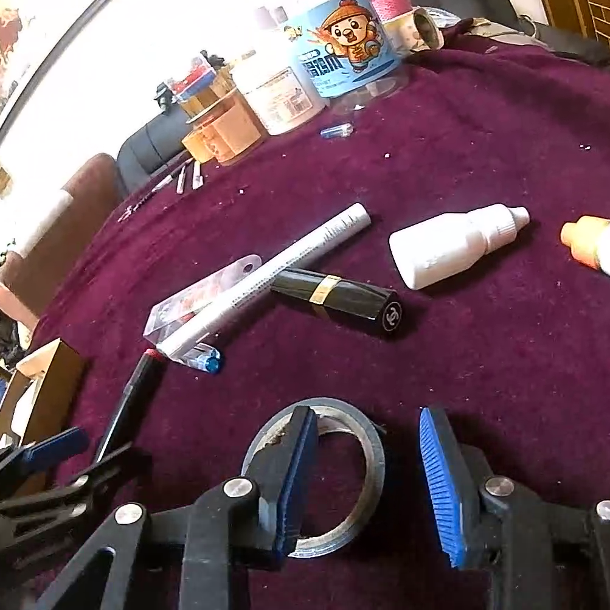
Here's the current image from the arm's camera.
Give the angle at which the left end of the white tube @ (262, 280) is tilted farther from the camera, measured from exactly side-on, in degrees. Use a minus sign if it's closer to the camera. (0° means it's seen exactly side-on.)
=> 7
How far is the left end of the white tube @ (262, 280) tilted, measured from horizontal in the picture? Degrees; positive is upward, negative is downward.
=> -36
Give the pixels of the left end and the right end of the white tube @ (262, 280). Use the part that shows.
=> (163, 356) and (365, 210)
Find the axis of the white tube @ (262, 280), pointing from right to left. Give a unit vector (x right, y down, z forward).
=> x=-0.82, y=0.57, z=0.05
